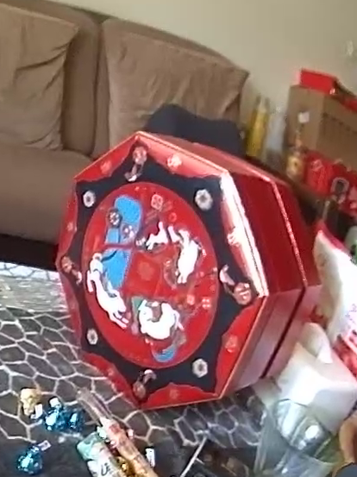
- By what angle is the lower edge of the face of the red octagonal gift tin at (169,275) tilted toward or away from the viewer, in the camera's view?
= 5 deg away from the viewer
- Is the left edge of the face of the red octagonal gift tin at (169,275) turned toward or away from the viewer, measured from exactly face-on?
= Away from the viewer
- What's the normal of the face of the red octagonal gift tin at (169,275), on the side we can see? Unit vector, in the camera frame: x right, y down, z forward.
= (-0.56, 0.03, -0.83)
